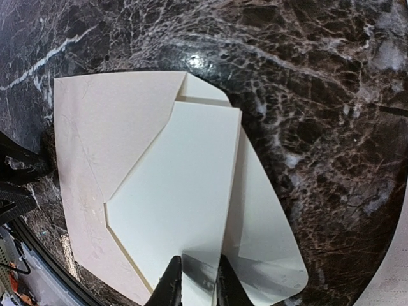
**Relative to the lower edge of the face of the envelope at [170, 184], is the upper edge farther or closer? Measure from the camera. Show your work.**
Normal (right, down, forward): (-0.43, 0.21, -0.88)
Result: closer

